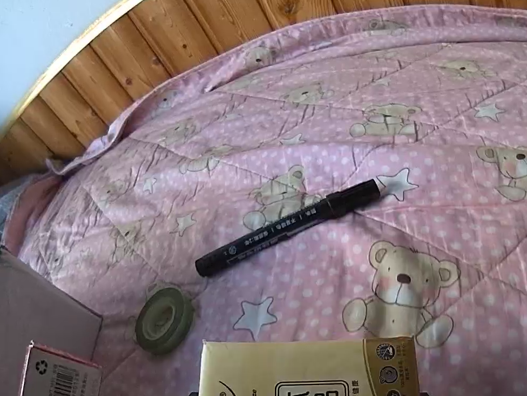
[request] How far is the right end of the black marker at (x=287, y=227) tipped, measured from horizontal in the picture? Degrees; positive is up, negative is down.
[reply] 25
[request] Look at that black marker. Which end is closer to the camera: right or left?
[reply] Right
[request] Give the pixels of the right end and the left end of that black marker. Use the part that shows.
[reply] (x=379, y=187) and (x=197, y=271)
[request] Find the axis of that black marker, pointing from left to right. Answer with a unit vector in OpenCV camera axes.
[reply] [0.88, -0.44, -0.17]
